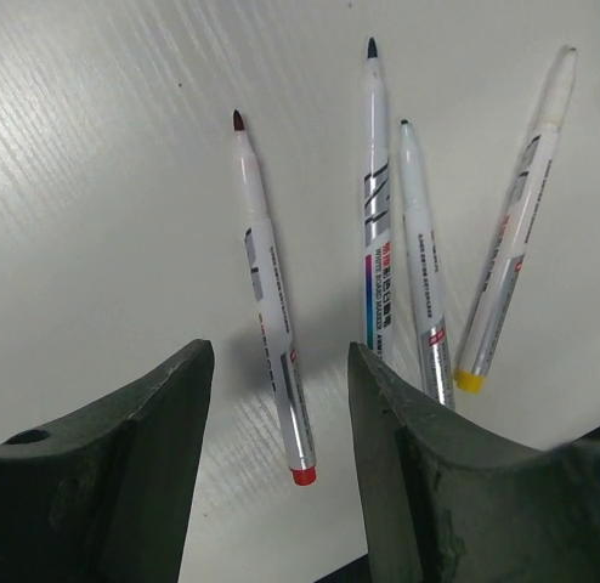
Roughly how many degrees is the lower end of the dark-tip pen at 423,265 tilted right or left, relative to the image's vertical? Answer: 7 degrees right
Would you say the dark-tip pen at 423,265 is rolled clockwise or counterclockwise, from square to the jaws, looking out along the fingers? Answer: counterclockwise
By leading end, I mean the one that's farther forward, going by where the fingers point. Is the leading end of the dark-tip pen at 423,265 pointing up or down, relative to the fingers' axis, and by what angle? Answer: 50 degrees up
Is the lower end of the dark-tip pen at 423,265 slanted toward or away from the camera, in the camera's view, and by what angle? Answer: 9 degrees away
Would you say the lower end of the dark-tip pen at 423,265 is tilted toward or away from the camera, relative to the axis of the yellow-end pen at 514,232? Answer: away
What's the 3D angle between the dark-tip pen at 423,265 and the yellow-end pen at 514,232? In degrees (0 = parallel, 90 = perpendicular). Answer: 24 degrees
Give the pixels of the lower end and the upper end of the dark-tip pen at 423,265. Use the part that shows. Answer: 440,409 and 405,120
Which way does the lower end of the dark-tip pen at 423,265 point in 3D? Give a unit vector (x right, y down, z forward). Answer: (0.16, 0.97, 0.16)
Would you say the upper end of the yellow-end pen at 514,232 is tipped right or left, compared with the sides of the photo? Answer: right
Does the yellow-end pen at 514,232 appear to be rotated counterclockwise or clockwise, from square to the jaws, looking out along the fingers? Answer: clockwise
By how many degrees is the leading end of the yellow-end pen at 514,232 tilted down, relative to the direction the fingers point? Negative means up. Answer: -48
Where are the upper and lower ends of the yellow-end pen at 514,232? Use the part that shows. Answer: 573,48 and 463,390
